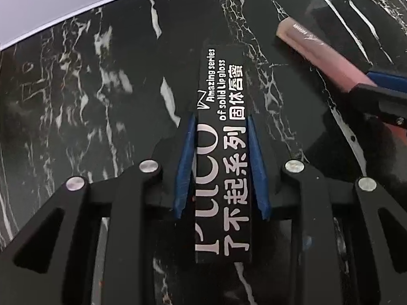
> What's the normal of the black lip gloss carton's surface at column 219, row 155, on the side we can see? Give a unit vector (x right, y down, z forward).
x=-0.05, y=-0.18, z=-0.98
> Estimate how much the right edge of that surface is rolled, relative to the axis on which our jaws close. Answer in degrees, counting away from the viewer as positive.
0
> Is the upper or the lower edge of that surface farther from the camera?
Upper
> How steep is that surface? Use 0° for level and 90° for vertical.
5°
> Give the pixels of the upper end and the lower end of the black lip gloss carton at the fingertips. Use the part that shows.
column 219, row 44 and column 224, row 263
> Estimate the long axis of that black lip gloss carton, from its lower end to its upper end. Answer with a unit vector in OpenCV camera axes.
x=0.01, y=-0.98, z=0.18
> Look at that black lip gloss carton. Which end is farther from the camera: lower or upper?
Upper
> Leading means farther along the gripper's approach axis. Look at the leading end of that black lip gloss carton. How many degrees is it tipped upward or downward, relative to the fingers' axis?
42° up
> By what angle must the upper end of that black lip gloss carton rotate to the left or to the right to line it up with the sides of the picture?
Turn it 1° right
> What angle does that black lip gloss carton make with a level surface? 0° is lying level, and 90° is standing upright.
0°
